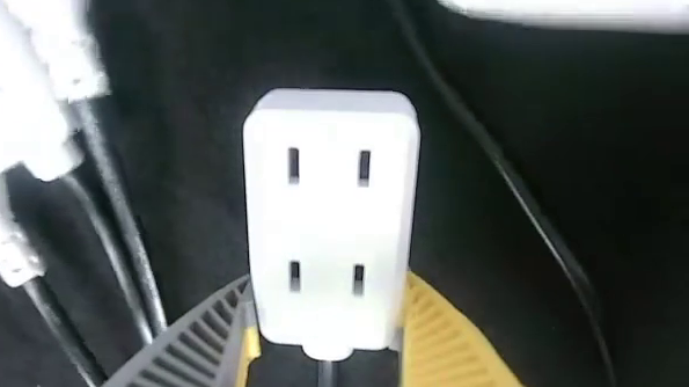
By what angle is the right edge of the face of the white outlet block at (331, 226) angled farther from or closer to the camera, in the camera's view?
4° closer
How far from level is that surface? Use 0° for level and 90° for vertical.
5°
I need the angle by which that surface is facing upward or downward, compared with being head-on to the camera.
25° down
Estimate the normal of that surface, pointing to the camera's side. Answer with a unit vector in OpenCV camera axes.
(-0.03, 0.36, -0.93)
